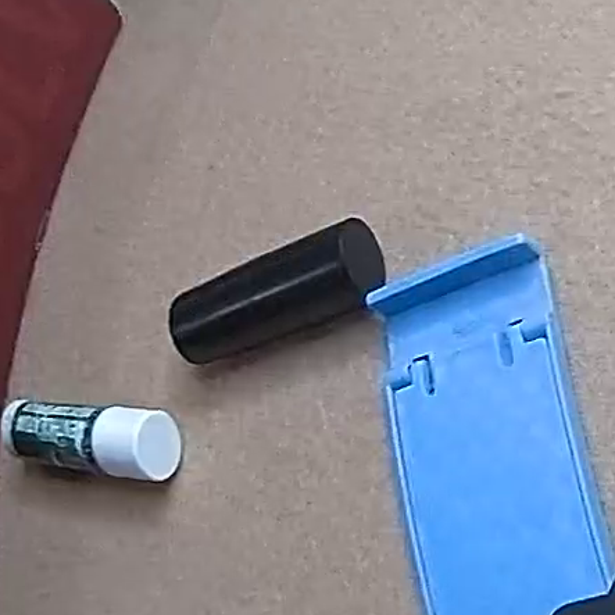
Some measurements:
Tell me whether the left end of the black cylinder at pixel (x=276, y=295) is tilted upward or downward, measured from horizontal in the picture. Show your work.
Ends: left (x=172, y=340); right (x=381, y=253)
Result: downward
